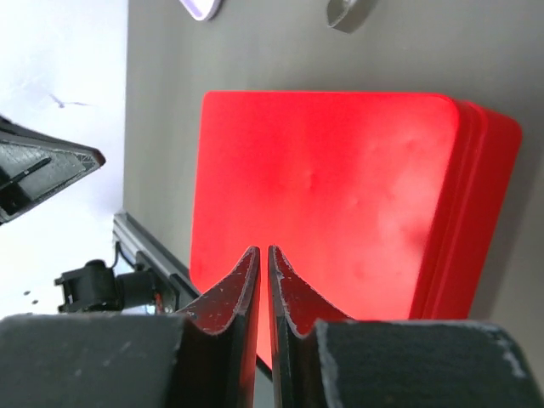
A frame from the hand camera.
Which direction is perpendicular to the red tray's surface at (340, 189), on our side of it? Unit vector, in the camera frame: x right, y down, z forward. [-0.78, 0.03, -0.63]
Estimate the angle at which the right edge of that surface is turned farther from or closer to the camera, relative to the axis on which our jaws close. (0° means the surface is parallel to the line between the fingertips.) Closer by 52 degrees.
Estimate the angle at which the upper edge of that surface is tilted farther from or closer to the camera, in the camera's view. 0 degrees.
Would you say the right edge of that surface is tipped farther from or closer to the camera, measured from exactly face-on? Closer.
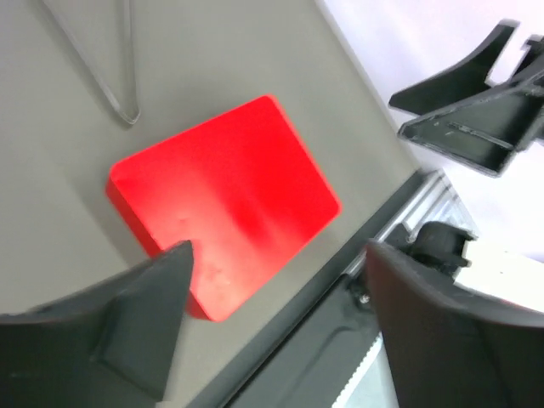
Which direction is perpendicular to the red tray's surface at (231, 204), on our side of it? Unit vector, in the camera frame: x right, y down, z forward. [0.50, -0.24, -0.83]
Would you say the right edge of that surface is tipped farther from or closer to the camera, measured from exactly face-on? Farther.
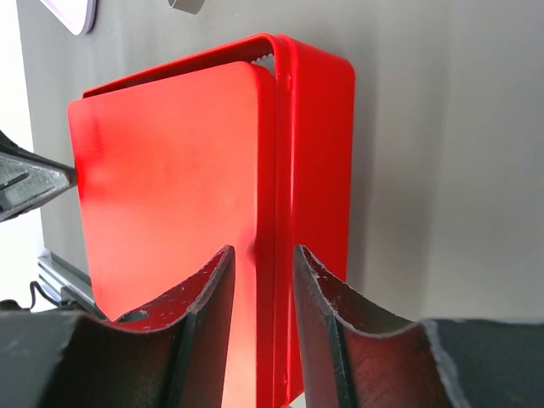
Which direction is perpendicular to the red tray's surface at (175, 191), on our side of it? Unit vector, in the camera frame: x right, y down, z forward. [-0.69, 0.13, -0.71]
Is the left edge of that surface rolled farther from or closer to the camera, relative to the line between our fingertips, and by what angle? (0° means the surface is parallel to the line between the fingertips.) Farther by 44 degrees.
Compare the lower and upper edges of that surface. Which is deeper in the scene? Lower.
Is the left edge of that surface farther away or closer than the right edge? Farther away.
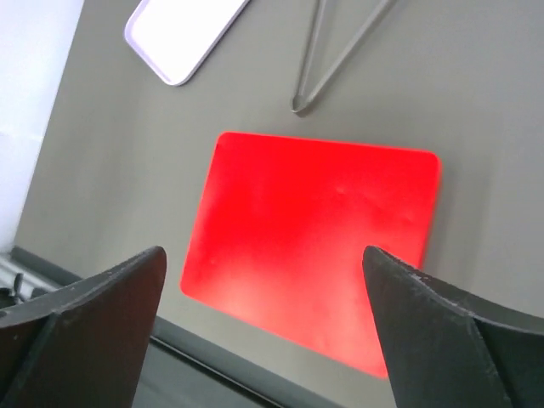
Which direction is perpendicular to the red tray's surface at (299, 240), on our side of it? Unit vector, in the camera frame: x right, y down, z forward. [-0.45, -0.20, -0.87]
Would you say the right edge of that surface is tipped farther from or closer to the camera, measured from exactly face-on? Closer.
